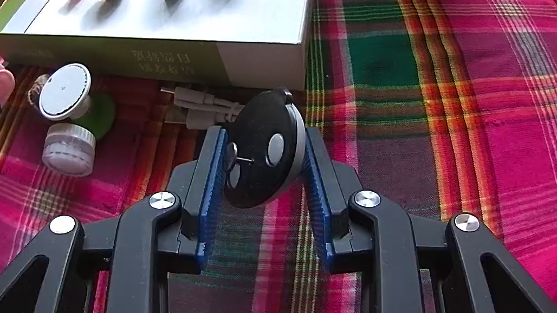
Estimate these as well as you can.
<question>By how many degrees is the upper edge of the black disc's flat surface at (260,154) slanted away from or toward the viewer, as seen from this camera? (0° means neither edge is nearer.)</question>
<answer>8 degrees away</answer>
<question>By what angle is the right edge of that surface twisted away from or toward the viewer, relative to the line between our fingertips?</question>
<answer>51 degrees toward</answer>
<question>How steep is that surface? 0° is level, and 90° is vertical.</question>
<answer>45 degrees</answer>
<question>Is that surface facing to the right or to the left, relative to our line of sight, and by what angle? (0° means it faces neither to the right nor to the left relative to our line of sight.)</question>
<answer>51 degrees left</answer>
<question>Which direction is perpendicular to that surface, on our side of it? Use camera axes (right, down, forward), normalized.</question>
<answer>(-0.74, -0.07, -0.67)</answer>
